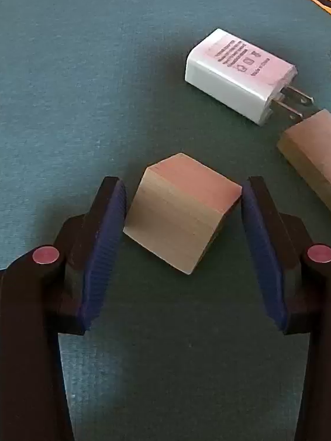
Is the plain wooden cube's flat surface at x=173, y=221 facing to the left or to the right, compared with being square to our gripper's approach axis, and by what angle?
To the left by 23 degrees.
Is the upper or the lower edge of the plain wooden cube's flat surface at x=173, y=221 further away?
The lower edge.
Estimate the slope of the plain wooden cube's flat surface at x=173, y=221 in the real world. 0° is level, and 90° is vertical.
55 degrees.
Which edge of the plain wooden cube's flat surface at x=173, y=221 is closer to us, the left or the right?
The right edge.
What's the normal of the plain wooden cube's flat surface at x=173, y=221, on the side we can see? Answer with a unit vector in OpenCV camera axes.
x=-0.43, y=0.43, z=-0.79
